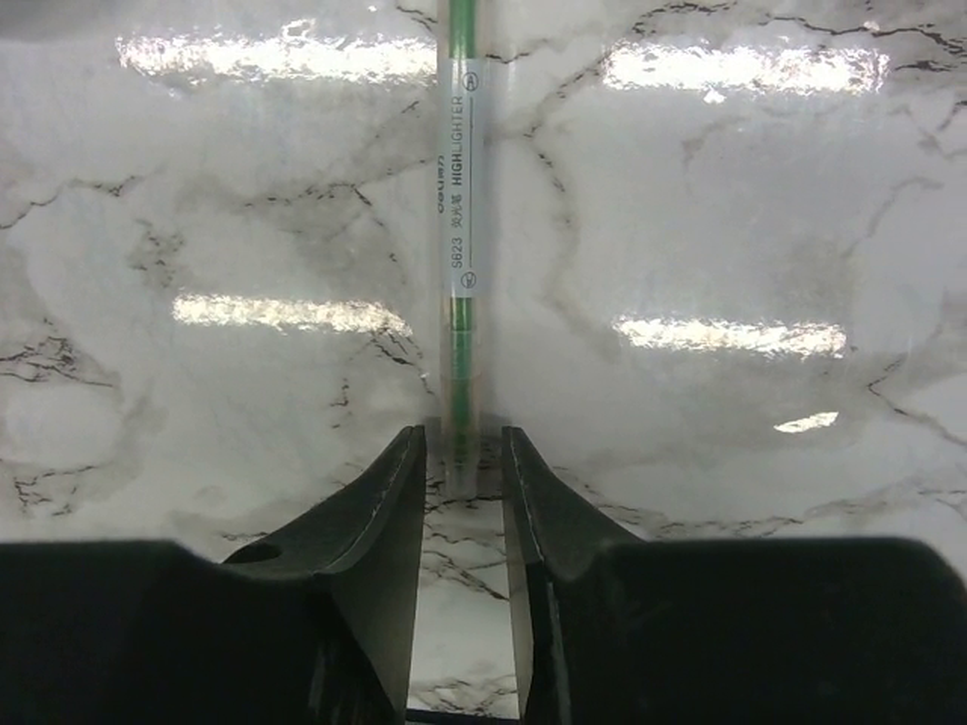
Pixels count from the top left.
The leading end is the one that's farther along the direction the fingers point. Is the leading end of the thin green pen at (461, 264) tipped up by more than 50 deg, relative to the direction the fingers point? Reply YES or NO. YES
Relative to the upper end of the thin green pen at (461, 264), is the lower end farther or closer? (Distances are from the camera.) farther
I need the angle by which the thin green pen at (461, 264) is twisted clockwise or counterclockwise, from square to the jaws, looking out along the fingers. clockwise by 2 deg
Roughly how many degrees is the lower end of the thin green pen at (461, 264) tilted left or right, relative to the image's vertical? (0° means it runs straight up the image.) 0 deg
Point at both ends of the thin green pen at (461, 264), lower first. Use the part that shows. (460, 497) and (461, 0)
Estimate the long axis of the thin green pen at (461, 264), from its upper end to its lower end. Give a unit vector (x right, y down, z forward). (-0.01, 0.95, 0.31)
